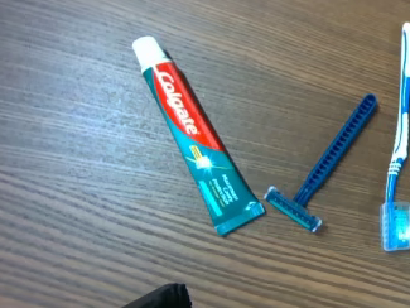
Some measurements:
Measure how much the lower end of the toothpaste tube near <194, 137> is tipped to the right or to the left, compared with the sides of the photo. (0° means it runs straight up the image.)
right by 28 deg
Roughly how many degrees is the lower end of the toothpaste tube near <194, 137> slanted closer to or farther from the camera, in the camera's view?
closer by 12 deg
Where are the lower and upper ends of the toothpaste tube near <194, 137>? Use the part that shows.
<242, 226> and <142, 37>
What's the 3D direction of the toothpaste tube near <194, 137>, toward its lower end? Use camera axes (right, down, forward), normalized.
x=0.43, y=0.89, z=-0.16
